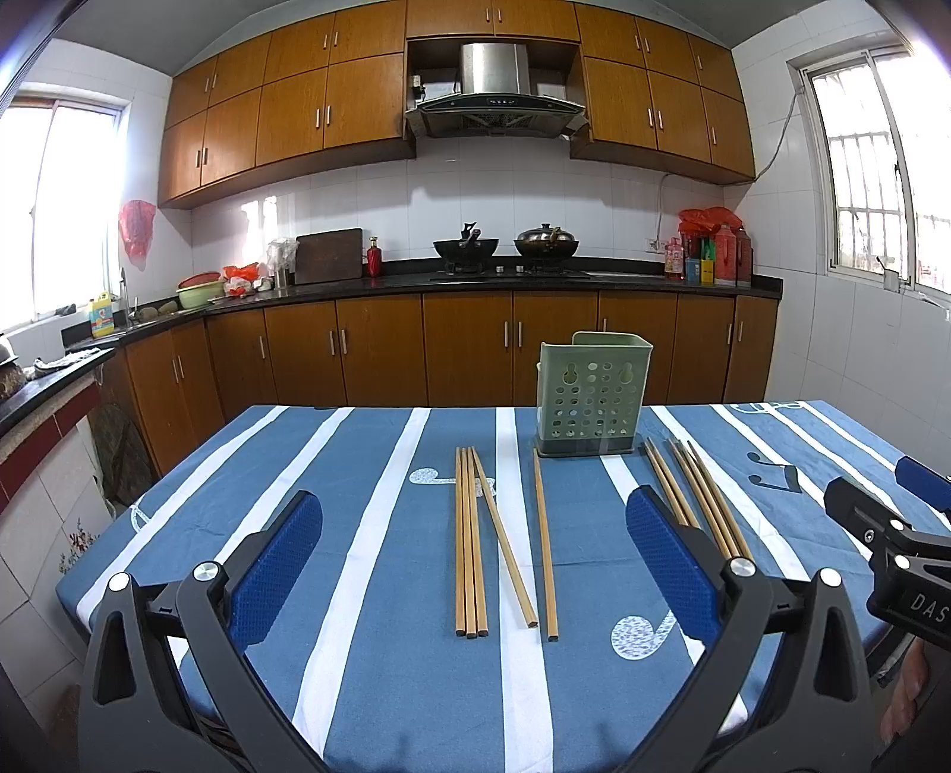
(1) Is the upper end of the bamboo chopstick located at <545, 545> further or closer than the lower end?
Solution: further
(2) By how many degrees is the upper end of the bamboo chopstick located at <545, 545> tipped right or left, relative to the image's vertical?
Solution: 6° left
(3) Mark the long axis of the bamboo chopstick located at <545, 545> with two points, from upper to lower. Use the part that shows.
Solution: <534, 447> and <553, 641>
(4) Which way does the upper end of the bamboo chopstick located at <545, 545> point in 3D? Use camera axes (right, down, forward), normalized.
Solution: (0.08, -0.34, 0.94)
